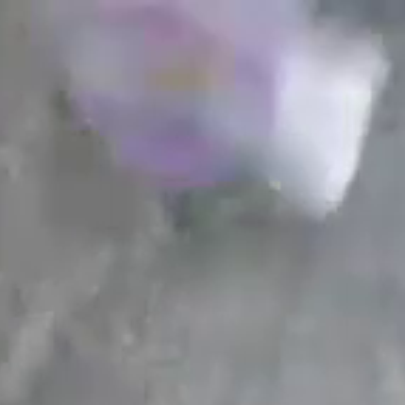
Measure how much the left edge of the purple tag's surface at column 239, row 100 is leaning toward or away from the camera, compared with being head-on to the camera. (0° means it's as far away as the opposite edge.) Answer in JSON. {"direction": "away", "degrees": 6}
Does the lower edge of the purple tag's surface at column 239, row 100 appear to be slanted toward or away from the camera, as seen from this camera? toward
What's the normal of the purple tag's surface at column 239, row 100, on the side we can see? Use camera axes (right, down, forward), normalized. [-0.13, -0.22, -0.97]
